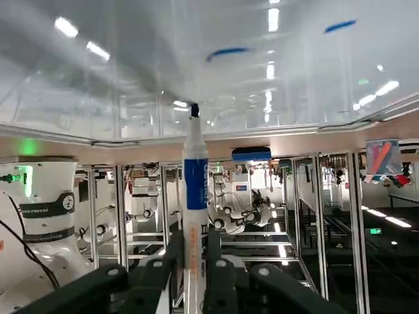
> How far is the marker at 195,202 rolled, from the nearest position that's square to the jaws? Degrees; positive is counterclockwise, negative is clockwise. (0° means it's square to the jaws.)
-1
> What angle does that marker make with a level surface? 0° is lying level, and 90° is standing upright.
83 degrees
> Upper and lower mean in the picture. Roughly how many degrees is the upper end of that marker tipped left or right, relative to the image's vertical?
1 degree right
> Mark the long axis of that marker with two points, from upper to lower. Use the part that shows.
196,104 and 194,313
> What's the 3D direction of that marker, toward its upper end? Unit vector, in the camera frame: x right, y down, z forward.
x=0.01, y=-1.00, z=-0.06
